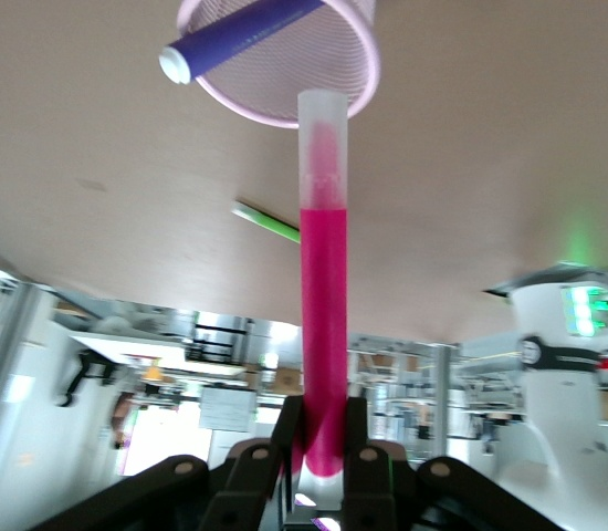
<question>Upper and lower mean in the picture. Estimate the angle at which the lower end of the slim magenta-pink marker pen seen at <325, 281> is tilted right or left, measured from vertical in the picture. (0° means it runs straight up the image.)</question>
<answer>0 degrees</answer>
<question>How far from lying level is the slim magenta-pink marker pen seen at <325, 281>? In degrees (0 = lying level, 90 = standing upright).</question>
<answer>60 degrees</answer>
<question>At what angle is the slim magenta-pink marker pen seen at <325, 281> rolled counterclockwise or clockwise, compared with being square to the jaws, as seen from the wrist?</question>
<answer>1 degree clockwise</answer>
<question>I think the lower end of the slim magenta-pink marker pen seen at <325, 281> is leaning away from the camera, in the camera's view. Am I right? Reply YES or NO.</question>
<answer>YES</answer>
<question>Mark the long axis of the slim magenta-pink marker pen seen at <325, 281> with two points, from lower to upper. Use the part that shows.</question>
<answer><326, 477> and <323, 90></answer>
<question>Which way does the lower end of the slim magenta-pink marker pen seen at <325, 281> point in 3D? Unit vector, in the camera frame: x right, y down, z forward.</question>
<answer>[0.01, 0.99, 0.17]</answer>
